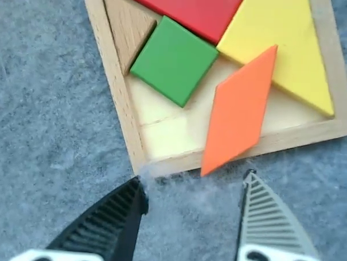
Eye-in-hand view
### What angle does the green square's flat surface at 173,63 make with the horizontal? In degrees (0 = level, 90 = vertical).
1 deg

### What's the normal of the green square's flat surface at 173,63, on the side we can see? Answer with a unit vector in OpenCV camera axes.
[-0.09, 0.09, -0.99]

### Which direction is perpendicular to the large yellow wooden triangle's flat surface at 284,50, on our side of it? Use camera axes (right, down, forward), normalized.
[-0.09, 0.09, -0.99]

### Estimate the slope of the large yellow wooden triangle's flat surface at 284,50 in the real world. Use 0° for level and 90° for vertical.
0 deg

